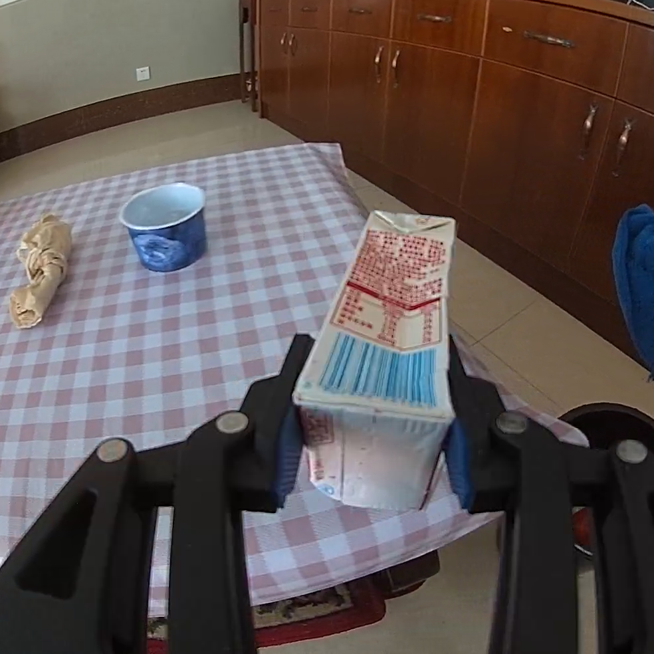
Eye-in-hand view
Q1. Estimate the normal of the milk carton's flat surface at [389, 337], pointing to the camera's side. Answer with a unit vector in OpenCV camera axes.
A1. (-0.02, -0.64, -0.76)

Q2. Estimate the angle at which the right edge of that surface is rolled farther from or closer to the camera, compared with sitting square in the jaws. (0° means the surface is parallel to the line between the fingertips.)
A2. Farther by 2 deg.

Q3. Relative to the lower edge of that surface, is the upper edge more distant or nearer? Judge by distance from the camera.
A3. More distant.

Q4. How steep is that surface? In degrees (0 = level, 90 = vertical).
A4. 4 deg.

